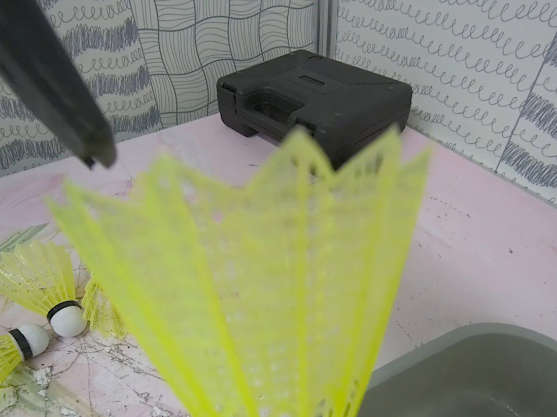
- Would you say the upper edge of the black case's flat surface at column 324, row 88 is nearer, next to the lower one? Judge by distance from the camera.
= Nope.
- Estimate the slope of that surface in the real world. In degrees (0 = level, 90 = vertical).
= 1°.
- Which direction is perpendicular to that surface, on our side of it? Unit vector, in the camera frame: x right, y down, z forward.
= [-0.06, -0.81, -0.59]
